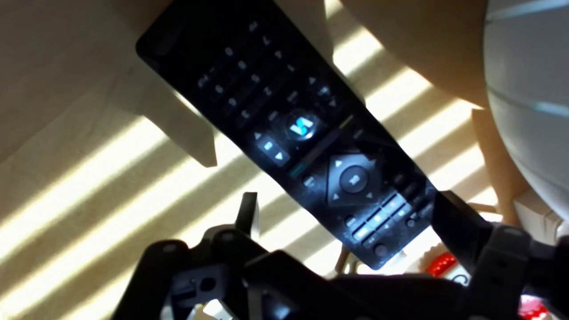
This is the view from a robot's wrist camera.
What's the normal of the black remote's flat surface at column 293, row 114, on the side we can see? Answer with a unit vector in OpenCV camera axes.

[0.08, 0.23, -0.97]

